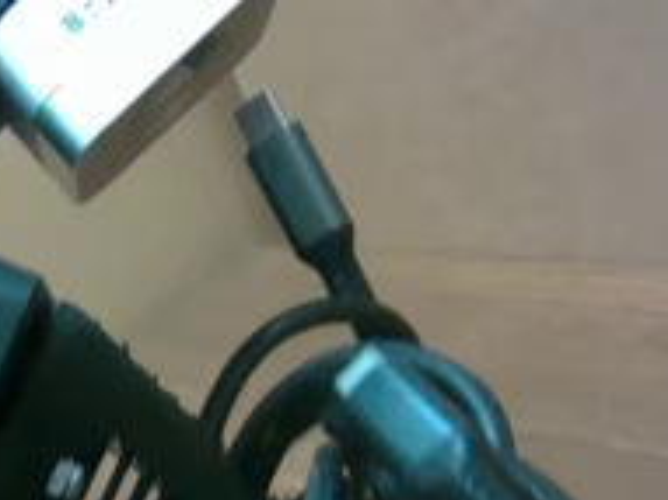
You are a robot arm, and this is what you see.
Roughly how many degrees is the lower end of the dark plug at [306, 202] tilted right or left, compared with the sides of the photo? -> 27 degrees right
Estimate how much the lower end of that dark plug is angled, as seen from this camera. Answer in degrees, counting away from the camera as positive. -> -7
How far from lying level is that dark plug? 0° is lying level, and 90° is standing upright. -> 64 degrees
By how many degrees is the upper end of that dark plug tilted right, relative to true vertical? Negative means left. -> -5
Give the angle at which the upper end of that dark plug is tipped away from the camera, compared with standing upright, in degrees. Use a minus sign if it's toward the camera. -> 26
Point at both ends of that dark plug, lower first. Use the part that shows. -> [356, 302] and [253, 99]
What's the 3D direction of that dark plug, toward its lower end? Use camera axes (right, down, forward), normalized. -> [0.47, 0.88, -0.07]
